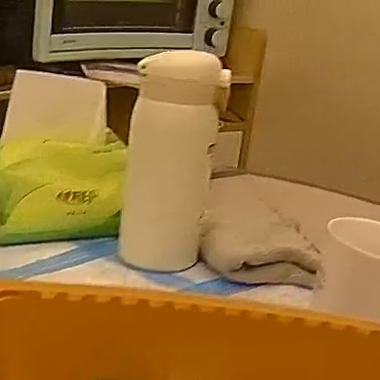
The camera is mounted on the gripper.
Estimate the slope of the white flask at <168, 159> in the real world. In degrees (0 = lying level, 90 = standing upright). 90 degrees.
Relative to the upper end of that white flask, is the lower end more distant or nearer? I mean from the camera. More distant.
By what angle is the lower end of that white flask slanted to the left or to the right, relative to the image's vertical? 7 degrees to the left.
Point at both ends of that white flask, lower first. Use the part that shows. <155, 270> and <182, 49>
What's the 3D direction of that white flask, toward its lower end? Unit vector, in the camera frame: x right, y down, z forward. x=-0.12, y=0.95, z=0.30
